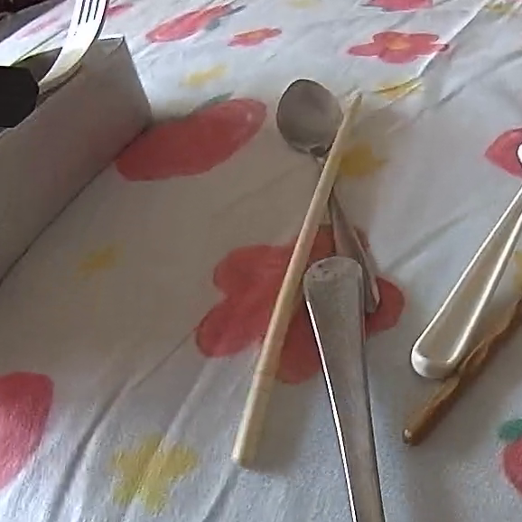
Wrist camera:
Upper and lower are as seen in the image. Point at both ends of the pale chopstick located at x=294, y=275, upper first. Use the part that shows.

x=360, y=91 and x=240, y=464

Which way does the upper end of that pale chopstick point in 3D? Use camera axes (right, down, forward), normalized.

(0.25, -0.71, 0.66)

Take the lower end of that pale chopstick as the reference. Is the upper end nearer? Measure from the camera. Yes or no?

no

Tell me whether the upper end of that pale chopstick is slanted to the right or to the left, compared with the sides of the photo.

right

